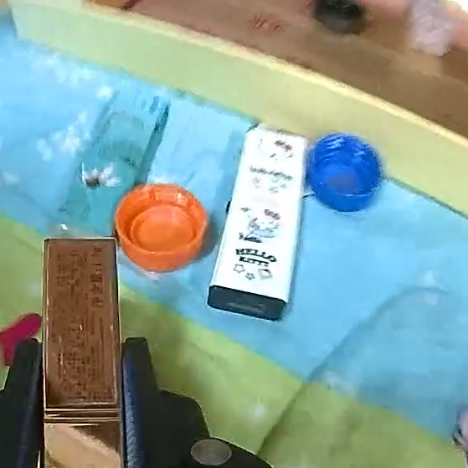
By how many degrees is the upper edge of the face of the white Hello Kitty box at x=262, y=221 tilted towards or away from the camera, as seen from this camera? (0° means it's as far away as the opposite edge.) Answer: Away by 40 deg
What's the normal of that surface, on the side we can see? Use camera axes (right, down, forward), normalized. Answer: x=0.09, y=-0.62, z=-0.78
